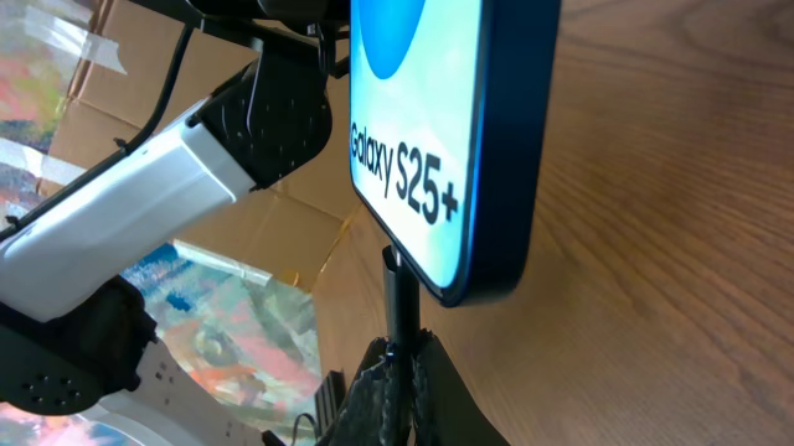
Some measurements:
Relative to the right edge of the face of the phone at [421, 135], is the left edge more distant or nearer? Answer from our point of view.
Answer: More distant.
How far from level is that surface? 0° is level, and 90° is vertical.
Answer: 27°.
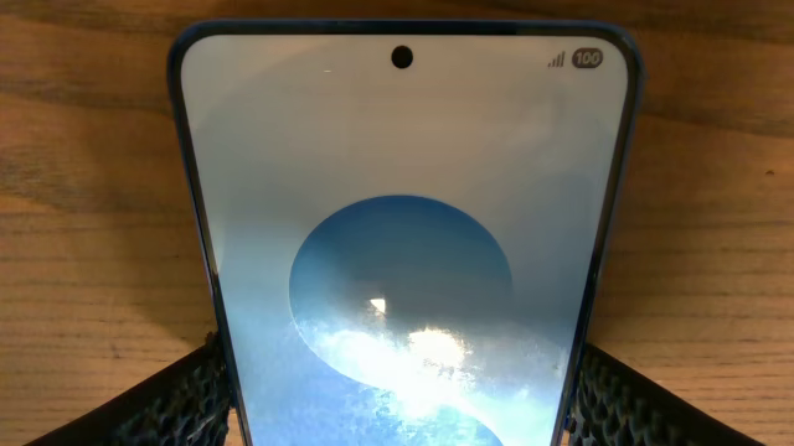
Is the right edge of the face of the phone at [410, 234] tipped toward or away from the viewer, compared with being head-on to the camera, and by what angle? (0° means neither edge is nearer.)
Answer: Away by 2°.
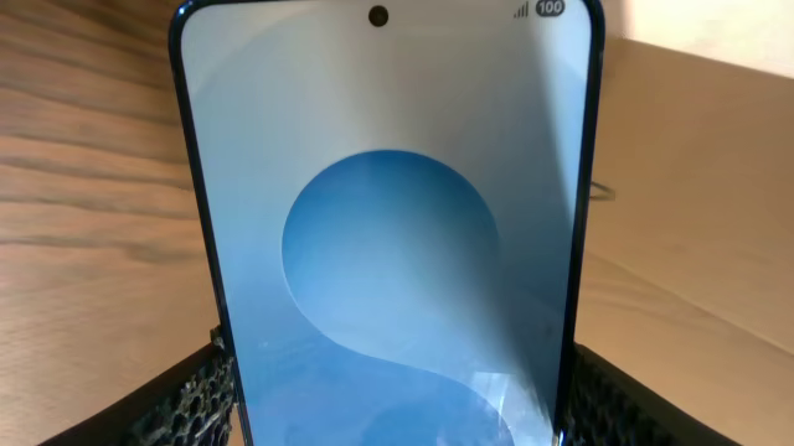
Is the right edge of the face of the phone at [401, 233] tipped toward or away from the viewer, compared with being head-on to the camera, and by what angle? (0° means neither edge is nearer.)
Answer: Toward by 2°.
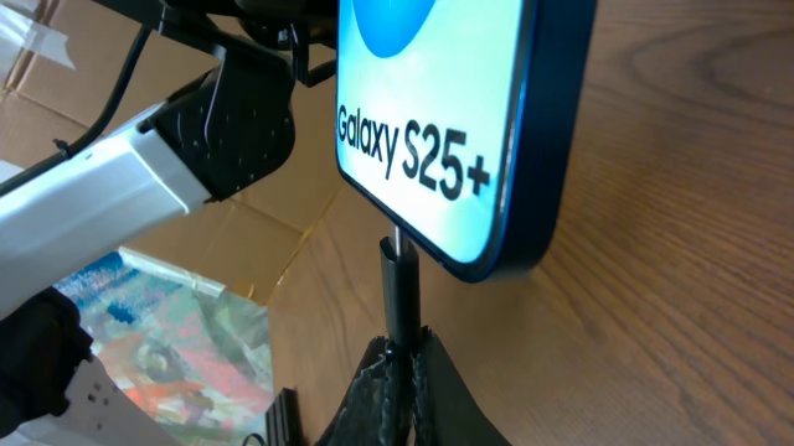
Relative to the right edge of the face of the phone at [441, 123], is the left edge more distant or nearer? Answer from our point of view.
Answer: More distant.
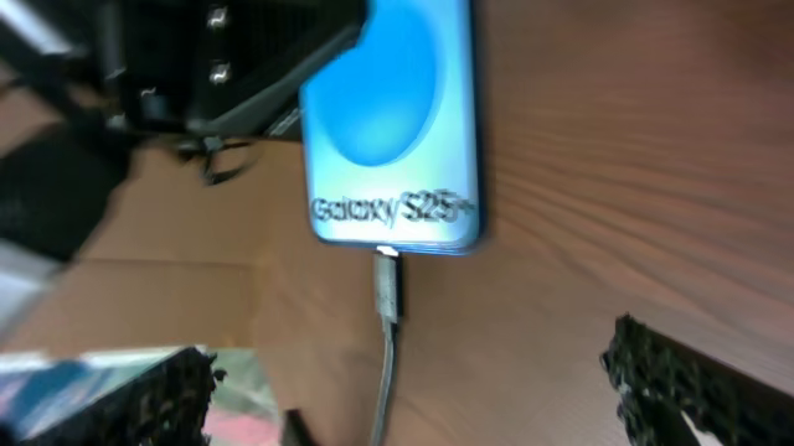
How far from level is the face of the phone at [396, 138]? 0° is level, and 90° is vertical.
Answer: 24°.
